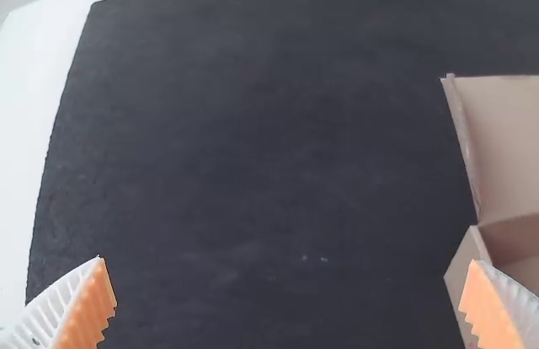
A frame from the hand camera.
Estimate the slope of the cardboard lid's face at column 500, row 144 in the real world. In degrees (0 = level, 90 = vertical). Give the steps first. Normal (right, down, forward): (-0.05, -0.32, -0.95)
Up: (-0.06, -0.64, -0.77)
Result: 21°
